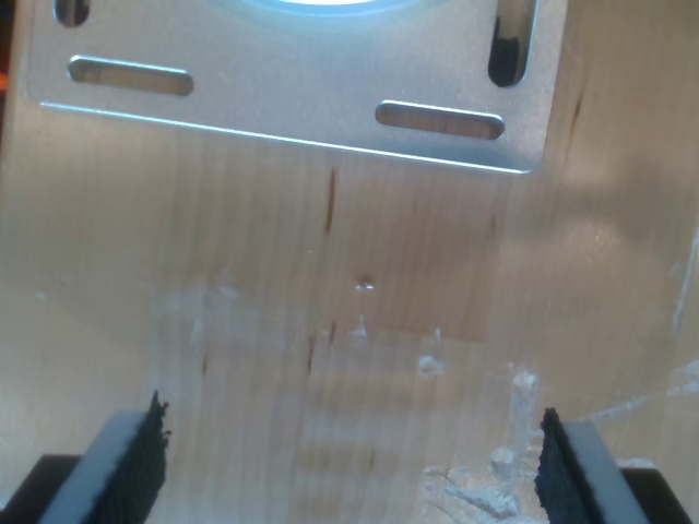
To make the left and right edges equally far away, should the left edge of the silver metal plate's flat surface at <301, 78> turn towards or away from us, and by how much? Turn it 8 degrees towards us
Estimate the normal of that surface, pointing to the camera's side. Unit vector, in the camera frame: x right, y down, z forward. (-0.06, 0.17, -0.98)
